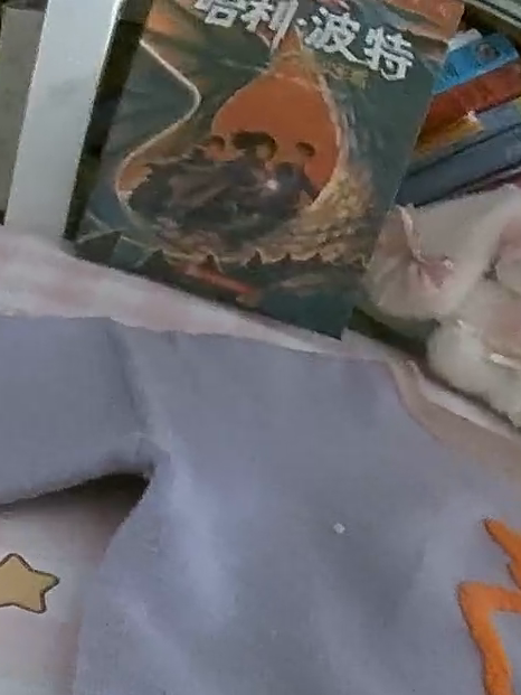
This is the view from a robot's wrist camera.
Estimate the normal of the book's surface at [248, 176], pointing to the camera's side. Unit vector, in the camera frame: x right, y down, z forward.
(-0.15, 0.06, -0.99)

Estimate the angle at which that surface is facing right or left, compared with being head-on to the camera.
9 degrees left

